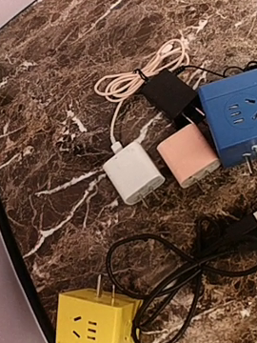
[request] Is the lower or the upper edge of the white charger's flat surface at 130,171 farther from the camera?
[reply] The upper edge.
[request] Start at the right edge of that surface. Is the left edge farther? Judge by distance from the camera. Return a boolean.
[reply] True
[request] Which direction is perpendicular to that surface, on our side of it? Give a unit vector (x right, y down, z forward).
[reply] x=-0.33, y=-0.24, z=-0.91
